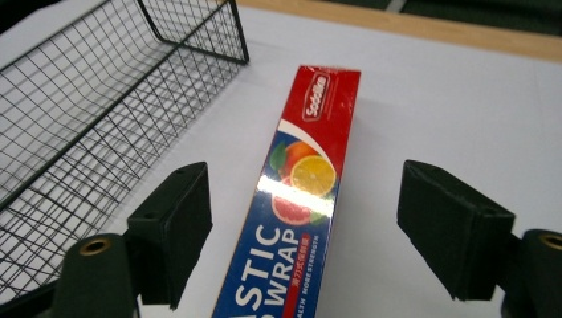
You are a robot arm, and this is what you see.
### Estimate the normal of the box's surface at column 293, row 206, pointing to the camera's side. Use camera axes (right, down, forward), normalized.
x=-0.09, y=-0.55, z=-0.83

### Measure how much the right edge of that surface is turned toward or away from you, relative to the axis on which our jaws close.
Toward by 6 degrees.

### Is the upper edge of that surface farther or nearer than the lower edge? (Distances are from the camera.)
Farther.

